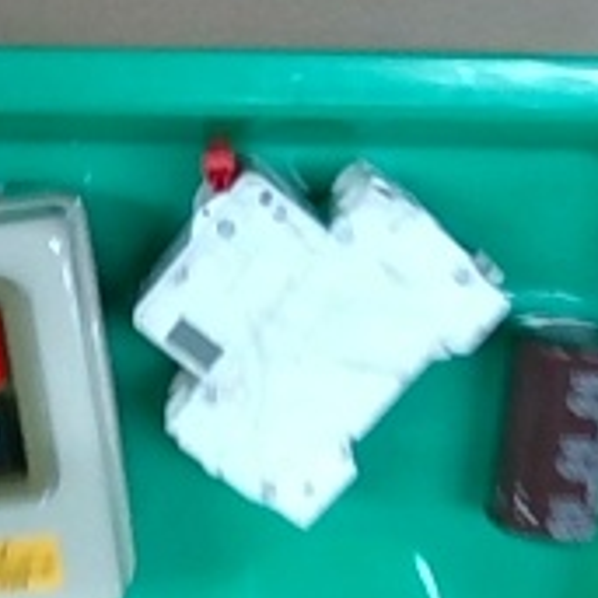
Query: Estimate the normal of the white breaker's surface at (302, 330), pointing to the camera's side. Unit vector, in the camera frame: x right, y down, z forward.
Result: [0.06, 0.24, -0.97]
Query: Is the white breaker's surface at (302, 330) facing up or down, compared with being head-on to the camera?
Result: down
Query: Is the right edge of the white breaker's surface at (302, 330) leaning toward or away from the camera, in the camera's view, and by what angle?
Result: away by 4 degrees
